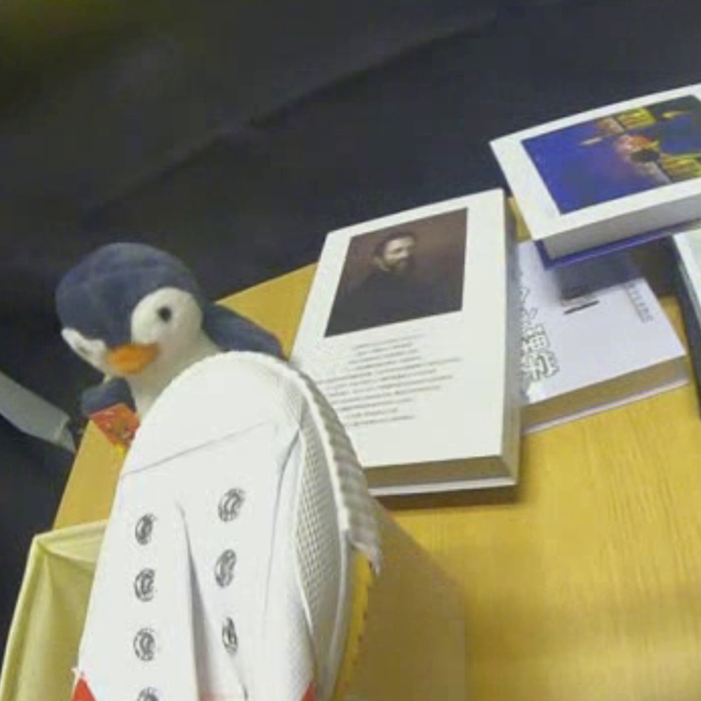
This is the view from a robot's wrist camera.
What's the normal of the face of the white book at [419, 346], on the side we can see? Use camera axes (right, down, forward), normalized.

[-0.47, -0.64, -0.61]

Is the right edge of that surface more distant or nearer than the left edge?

nearer

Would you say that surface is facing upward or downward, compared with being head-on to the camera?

upward

